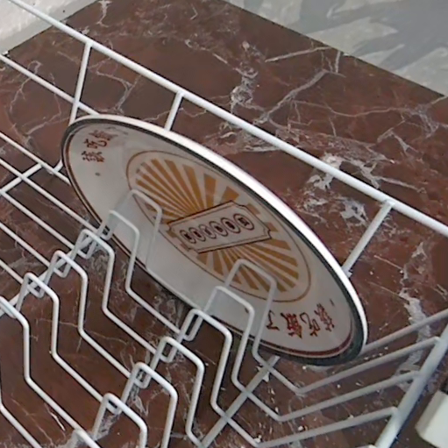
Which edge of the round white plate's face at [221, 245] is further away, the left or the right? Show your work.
Normal (right, down, forward): x=-0.56, y=0.72, z=-0.41
Result: left
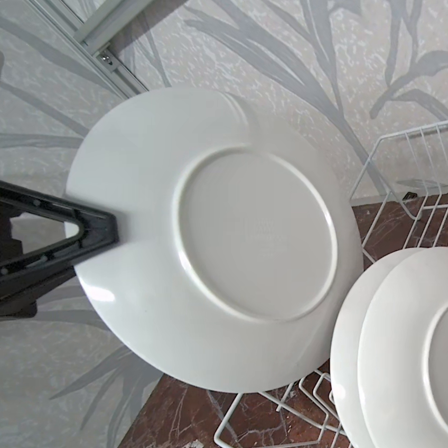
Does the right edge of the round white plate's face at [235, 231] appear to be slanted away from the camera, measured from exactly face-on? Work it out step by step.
Normal (right, down, forward): x=0.27, y=-0.28, z=-0.92
Result: yes
